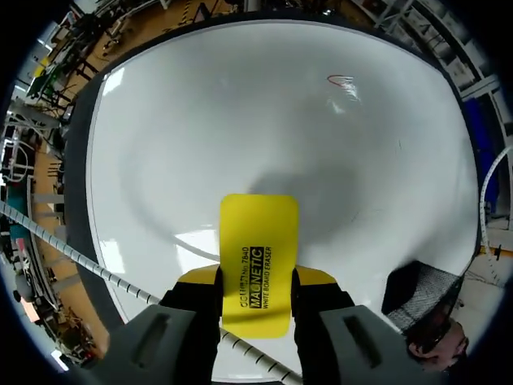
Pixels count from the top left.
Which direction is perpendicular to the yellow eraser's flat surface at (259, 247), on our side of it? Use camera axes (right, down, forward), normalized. [0.03, -0.17, -0.98]
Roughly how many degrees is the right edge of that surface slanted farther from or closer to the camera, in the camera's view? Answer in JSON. {"direction": "farther", "degrees": 3}
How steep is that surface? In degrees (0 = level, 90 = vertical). 8 degrees
